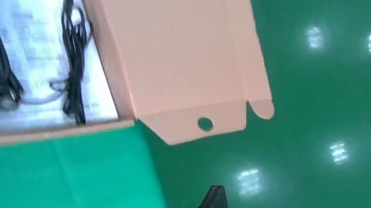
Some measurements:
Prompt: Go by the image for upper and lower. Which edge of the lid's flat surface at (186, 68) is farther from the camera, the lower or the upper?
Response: the upper edge

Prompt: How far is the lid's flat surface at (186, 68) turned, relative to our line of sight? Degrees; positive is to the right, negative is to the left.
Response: 29

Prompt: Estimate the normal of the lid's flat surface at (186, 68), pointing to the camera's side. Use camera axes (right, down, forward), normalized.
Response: x=0.45, y=-0.19, z=-0.87

